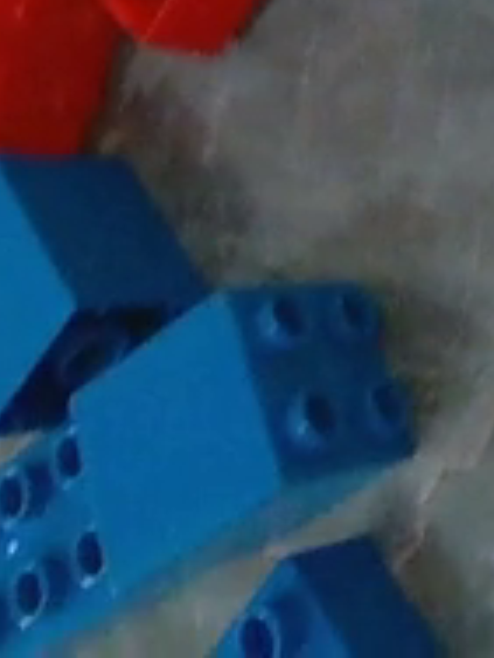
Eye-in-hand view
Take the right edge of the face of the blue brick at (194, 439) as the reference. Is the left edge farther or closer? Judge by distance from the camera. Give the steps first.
Normal (right, down, forward): [-0.69, 0.04, -0.73]
Result: farther
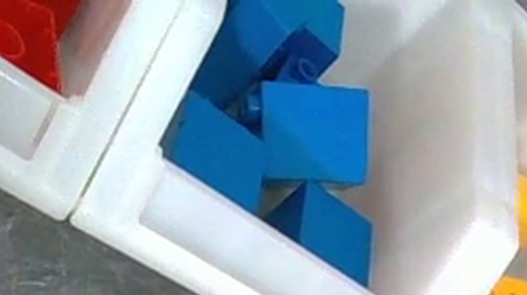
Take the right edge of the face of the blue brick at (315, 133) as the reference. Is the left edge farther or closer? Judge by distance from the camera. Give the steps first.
Normal (right, down, forward): [0.19, -0.16, -0.97]
Result: closer
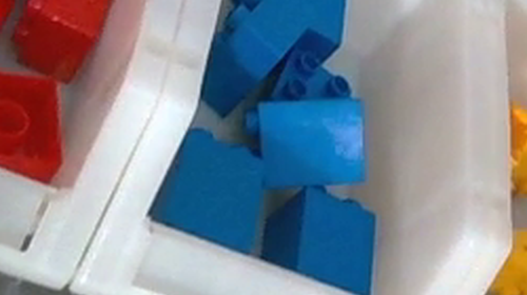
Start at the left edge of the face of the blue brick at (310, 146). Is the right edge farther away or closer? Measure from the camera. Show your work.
Normal (right, down, forward): [0.10, 0.03, -0.99]
Result: farther away
